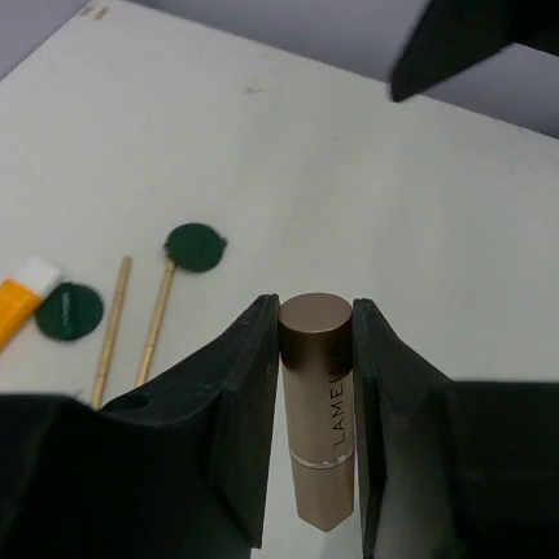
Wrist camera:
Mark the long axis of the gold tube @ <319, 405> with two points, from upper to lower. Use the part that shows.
<313, 293> and <326, 531>
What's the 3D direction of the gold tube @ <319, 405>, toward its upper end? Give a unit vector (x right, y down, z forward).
x=-0.08, y=-0.87, z=-0.48
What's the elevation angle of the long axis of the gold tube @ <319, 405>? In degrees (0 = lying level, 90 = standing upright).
60°
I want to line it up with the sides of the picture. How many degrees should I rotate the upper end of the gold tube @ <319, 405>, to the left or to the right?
Turn it right by 3°
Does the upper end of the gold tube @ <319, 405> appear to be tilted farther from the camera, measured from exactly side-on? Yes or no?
No
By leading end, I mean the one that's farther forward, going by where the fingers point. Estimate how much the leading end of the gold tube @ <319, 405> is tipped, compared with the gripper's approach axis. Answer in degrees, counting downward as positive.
-66
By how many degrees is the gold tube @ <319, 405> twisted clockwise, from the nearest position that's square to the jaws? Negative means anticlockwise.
-1
